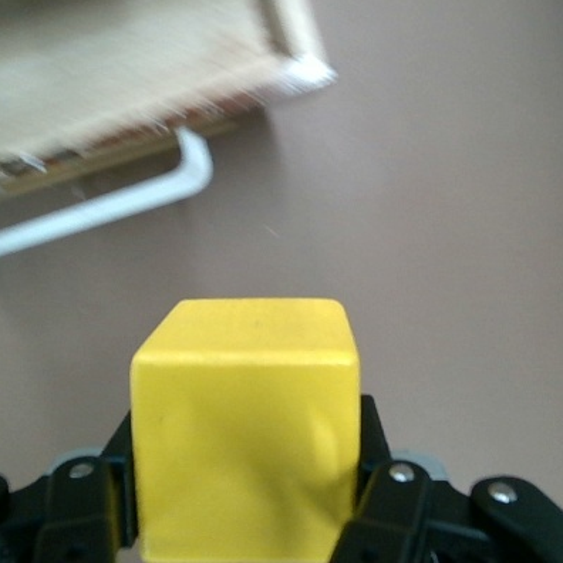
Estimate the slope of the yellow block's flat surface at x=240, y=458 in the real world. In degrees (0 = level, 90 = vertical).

3 degrees

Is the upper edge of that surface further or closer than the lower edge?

closer

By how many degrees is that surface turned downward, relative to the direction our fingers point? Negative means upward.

-3

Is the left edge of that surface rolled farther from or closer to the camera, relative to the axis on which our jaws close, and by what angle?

2 degrees closer

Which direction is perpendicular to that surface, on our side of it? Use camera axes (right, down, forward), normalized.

x=0.02, y=0.17, z=-0.98

